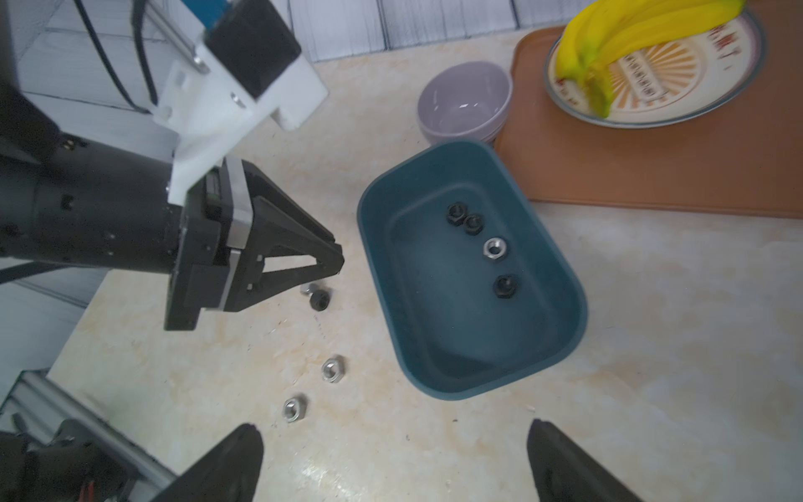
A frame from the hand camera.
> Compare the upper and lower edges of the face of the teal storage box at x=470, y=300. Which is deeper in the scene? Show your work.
Normal (right, down, forward): (-0.32, -0.40, -0.86)
Result: The upper edge.
